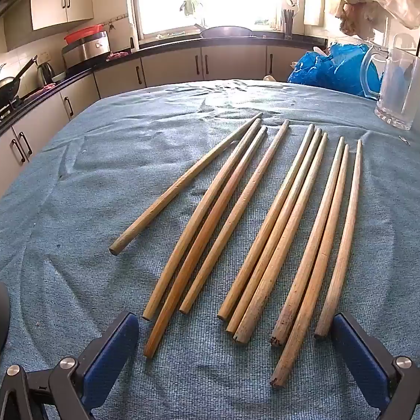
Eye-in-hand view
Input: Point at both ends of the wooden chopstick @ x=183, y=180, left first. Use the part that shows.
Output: x=113, y=254 and x=262, y=114
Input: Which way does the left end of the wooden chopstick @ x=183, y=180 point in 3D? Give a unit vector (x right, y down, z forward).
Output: (-0.52, 0.63, -0.58)
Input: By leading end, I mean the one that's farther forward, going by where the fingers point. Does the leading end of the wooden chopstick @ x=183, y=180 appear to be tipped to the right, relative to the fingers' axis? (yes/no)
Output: Yes
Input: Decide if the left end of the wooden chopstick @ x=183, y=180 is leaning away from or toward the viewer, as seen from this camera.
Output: Toward the viewer
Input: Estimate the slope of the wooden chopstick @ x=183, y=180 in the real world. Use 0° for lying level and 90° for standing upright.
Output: 1°
